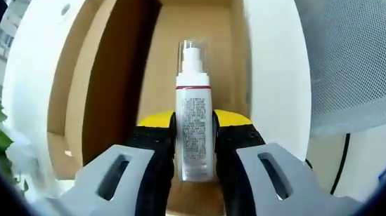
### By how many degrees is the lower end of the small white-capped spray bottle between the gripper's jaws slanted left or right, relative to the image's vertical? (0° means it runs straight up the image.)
right by 2°

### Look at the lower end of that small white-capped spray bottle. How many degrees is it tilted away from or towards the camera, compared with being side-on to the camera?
towards by 5°

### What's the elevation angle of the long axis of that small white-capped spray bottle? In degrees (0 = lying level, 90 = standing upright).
5°

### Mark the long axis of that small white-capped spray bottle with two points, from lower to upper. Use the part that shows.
[196, 181] and [191, 40]

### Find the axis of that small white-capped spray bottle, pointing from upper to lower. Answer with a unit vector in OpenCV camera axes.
(0.03, 1.00, -0.09)

